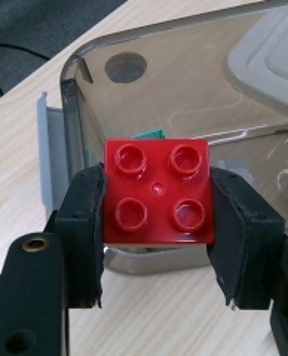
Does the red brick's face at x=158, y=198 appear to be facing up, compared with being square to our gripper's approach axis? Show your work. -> Normal (right, down, forward): x=0.06, y=-0.28, z=-0.96
Fingers: x=-0.05, y=-0.32, z=0.95
Result: Yes
